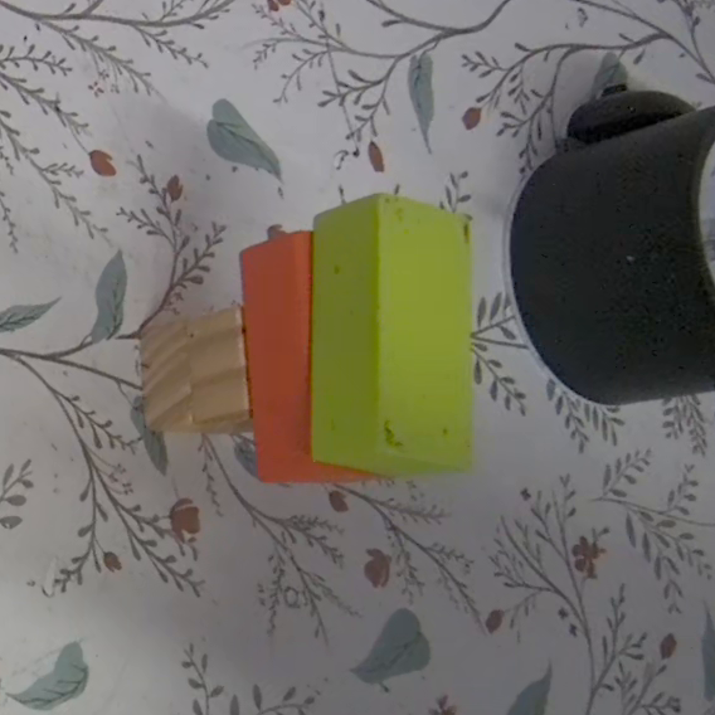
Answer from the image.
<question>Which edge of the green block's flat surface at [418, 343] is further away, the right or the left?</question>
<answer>right</answer>
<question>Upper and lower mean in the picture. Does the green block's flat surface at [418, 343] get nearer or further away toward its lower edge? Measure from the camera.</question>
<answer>nearer</answer>
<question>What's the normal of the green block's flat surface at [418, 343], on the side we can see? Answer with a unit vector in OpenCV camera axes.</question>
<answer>(0.83, -0.17, -0.53)</answer>
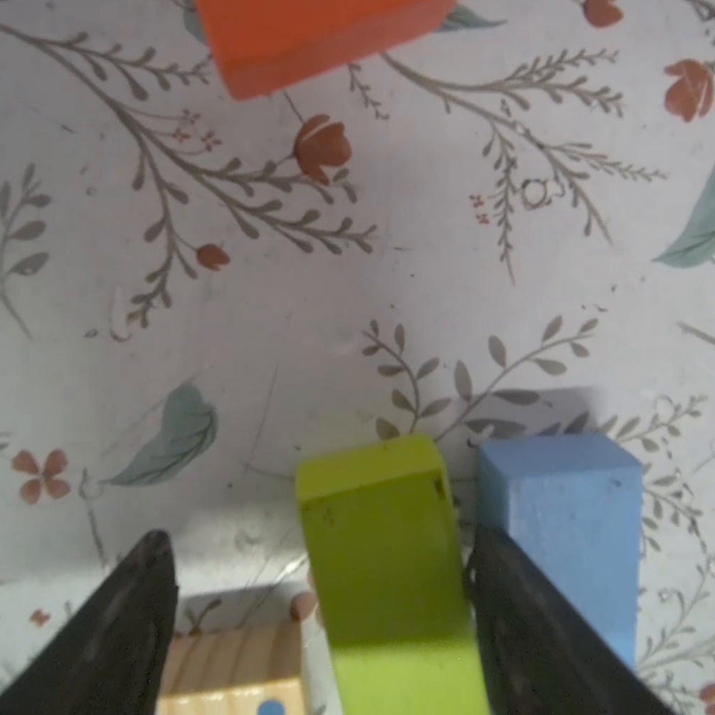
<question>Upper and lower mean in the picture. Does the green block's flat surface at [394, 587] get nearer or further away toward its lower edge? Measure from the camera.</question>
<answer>further away</answer>
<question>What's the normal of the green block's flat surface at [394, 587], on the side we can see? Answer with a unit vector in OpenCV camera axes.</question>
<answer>(0.11, 0.30, -0.95)</answer>
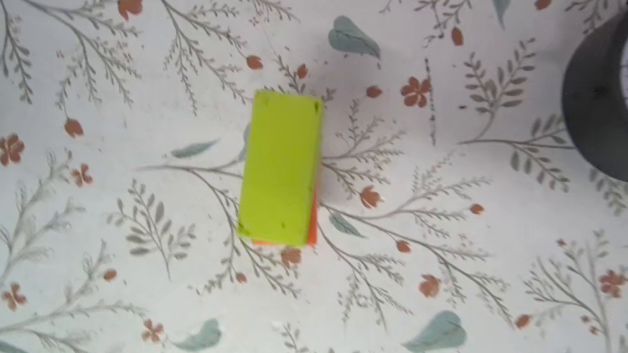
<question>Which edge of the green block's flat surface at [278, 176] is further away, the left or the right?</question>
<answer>left</answer>
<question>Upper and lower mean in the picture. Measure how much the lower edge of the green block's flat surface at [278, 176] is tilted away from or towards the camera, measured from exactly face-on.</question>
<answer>6 degrees towards</answer>
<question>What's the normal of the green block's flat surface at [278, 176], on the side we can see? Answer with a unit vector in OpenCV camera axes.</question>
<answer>(-0.08, -0.10, -0.99)</answer>
